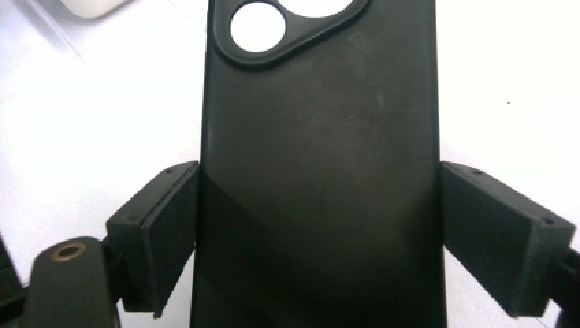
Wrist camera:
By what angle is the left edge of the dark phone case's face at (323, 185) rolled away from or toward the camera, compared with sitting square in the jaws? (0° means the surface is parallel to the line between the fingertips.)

1 deg away

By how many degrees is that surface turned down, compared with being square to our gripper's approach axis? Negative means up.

-22

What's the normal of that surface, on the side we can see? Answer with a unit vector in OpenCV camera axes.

[-0.01, -0.06, -1.00]

